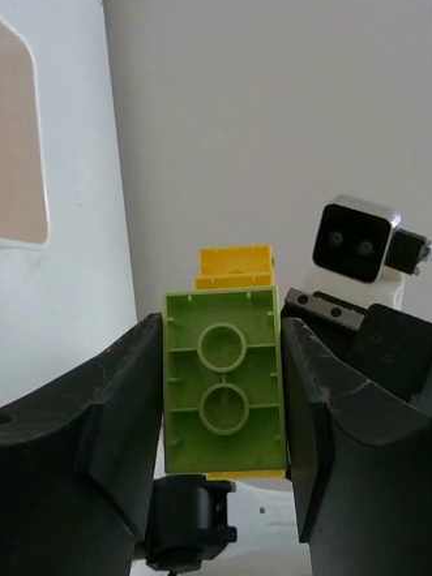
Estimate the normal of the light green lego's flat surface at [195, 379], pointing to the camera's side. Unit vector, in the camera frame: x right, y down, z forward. [-0.14, -0.28, -0.95]
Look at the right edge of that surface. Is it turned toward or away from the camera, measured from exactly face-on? Toward
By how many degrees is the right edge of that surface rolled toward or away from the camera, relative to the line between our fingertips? Toward by 4°
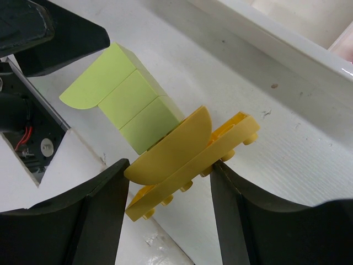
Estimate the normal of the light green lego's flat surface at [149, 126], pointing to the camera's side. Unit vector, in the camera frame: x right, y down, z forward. [-0.09, 0.20, -0.98]
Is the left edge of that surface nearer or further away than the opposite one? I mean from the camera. Further away
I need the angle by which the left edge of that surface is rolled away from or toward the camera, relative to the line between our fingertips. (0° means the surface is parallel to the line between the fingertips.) Away by 5°
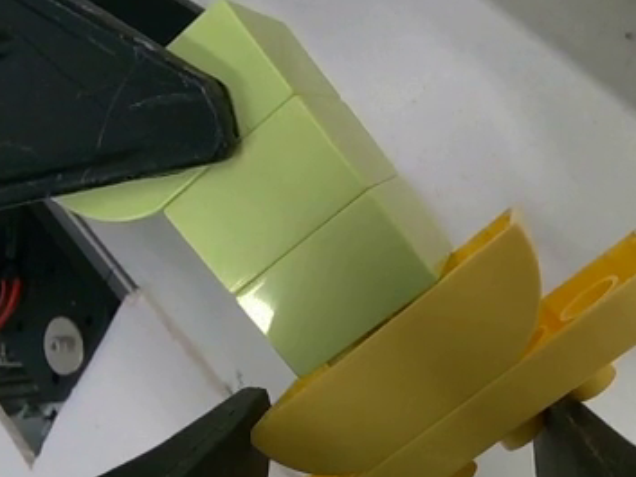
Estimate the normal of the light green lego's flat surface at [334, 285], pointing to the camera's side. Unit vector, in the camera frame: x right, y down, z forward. [-0.31, 0.20, -0.93]
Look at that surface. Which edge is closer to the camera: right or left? Right
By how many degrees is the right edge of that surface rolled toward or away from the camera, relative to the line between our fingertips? Toward by 9°
